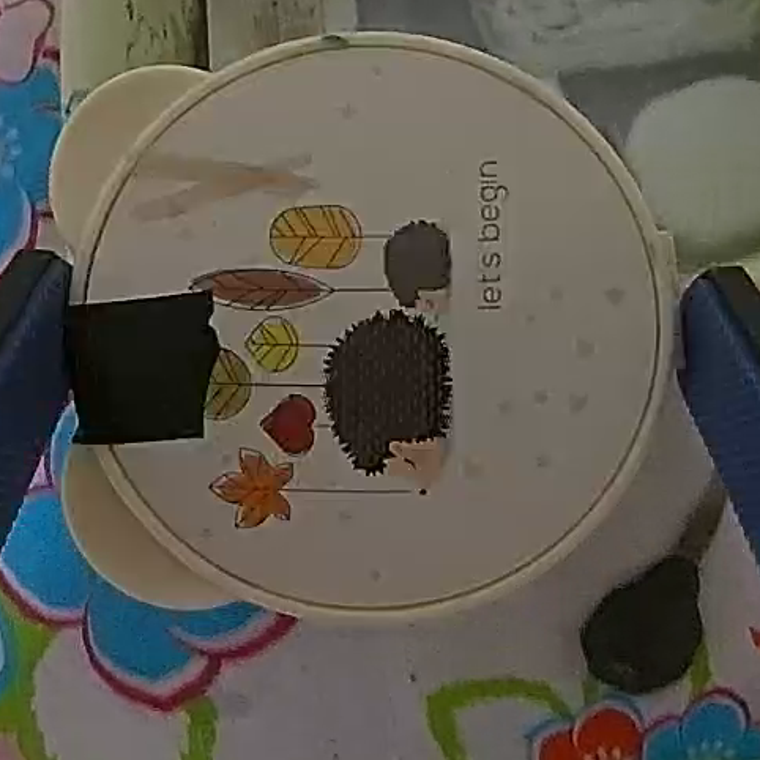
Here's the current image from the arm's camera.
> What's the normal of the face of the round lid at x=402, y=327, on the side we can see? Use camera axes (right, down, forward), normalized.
x=0.01, y=0.06, z=-1.00
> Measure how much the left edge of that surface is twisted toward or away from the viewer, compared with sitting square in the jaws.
away by 1 deg
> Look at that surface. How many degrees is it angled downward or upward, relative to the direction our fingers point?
up by 34 deg
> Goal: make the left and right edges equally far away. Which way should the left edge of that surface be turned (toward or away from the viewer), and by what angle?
turn it away from the viewer by 2 deg
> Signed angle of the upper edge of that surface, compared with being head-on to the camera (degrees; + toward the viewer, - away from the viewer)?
0
